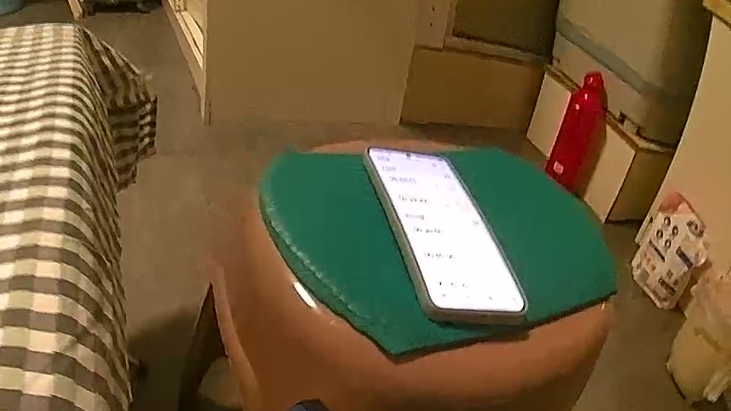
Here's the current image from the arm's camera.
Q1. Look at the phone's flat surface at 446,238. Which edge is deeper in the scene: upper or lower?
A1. the upper edge

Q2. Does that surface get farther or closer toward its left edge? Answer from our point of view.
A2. closer

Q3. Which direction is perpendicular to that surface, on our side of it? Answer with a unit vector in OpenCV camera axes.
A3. [0.26, -0.80, -0.54]

